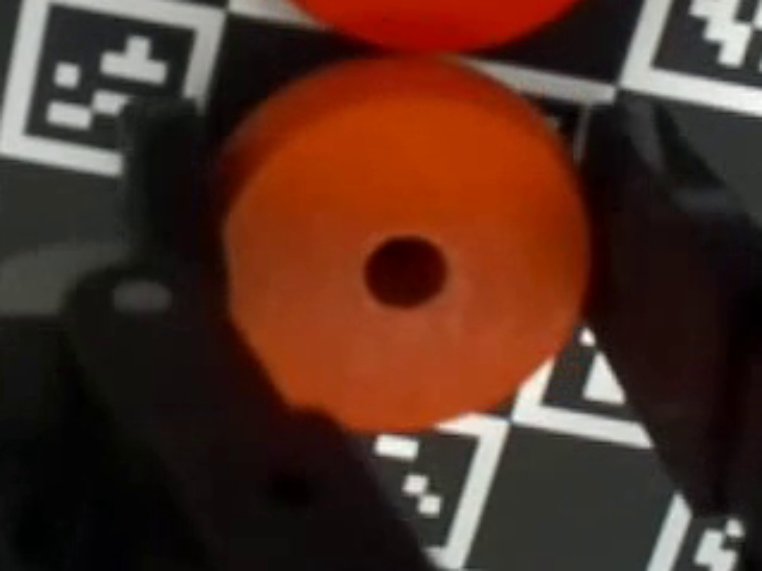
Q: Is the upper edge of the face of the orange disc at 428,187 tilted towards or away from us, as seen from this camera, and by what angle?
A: 20 degrees towards
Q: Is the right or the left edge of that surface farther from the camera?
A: Right
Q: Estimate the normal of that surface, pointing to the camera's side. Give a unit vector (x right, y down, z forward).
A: [0.26, 0.38, -0.89]
